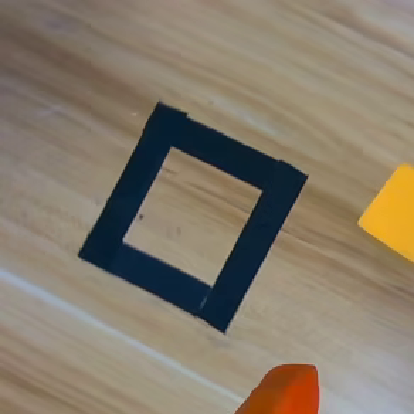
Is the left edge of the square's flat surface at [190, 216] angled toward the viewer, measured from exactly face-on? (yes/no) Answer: No.
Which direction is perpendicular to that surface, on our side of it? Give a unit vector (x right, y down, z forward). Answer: x=-0.44, y=-0.27, z=-0.86
